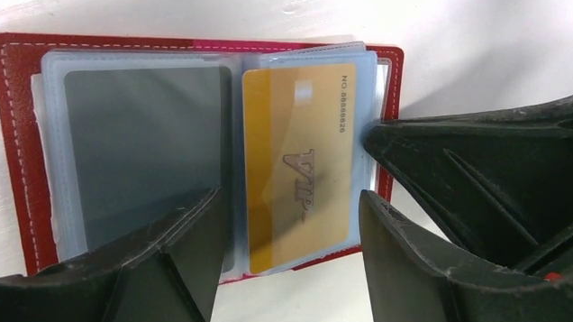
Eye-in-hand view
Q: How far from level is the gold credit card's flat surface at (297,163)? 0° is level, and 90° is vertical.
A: 1 deg
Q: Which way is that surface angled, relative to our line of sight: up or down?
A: down
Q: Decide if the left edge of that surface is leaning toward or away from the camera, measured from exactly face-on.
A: toward the camera
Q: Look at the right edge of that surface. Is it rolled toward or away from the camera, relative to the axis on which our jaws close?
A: away from the camera
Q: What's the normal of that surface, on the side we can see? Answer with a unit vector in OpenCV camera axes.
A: [0.49, 0.28, -0.83]
